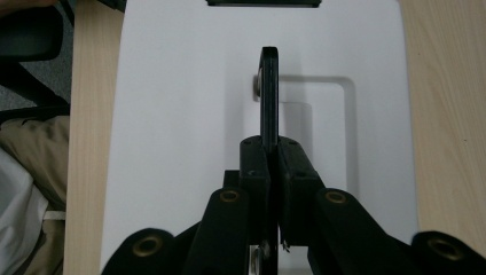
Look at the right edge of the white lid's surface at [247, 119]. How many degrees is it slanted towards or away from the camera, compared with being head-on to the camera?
0 deg.
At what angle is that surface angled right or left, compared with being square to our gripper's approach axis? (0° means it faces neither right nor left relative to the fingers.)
Left by 2 deg.
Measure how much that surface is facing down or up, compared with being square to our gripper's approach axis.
Up by 21 deg.
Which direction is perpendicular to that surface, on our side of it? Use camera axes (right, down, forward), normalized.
(-0.02, -0.06, -1.00)
